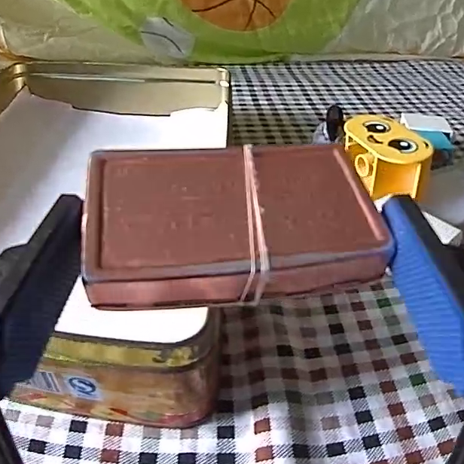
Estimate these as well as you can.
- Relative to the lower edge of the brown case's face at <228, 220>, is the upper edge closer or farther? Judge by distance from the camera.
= farther
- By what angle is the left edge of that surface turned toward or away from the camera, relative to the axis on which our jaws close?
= toward by 3°
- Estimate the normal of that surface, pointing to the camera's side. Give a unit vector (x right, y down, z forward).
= [0.07, -0.62, -0.78]
